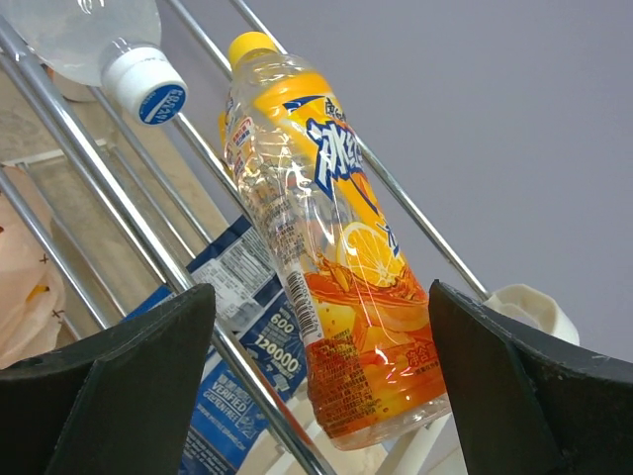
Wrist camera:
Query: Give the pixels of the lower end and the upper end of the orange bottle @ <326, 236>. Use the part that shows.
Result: <398, 437> and <253, 30>
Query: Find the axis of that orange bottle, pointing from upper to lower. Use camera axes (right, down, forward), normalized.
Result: x=0.30, y=0.88, z=-0.38
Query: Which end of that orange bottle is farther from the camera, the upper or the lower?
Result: Upper
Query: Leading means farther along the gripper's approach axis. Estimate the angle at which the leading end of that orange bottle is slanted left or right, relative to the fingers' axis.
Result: 19° left
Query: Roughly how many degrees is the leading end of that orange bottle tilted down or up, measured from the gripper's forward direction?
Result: 18° up
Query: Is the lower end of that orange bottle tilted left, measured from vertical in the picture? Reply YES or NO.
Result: NO
